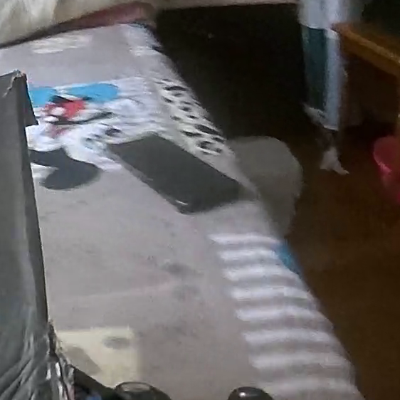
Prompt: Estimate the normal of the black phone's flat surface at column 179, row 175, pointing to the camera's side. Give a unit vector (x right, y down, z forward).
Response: [0.06, -0.88, -0.48]

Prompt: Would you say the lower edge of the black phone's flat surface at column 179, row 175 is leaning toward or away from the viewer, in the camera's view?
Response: toward

